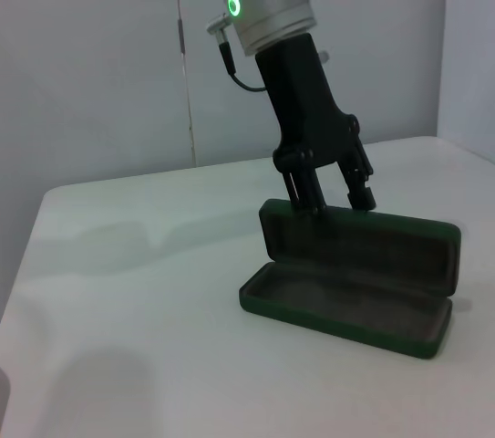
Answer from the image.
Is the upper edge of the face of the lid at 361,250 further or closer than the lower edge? closer
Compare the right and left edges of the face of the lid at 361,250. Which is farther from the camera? left
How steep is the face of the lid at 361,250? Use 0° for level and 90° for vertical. 83°
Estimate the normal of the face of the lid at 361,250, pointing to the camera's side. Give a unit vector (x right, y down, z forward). (-0.46, 0.52, -0.73)
